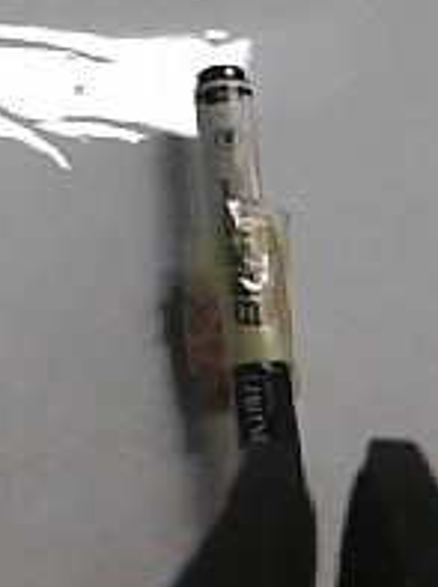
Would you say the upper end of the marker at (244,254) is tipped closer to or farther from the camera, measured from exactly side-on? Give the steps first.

Ends: upper (217,66); lower (272,446)
Axis, lower to upper (right, down, forward): [-0.13, -0.94, 0.32]
Result: farther

